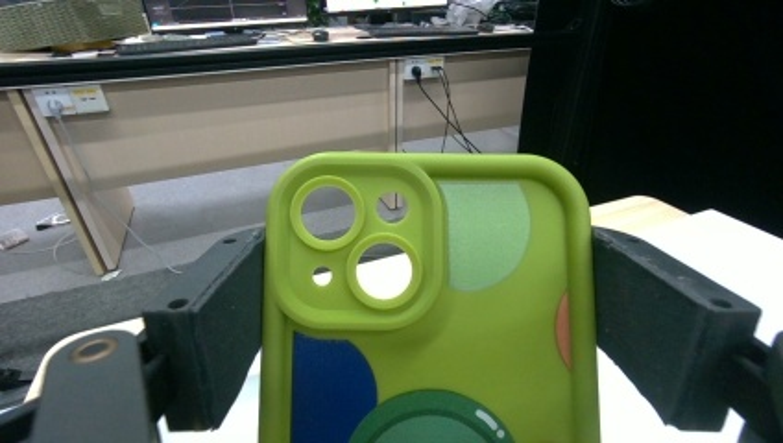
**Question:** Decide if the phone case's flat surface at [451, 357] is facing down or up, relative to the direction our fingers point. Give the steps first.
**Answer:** Normal (right, down, forward): [-0.02, -0.09, -1.00]
Fingers: [0.00, -0.30, 0.95]
Result: Up

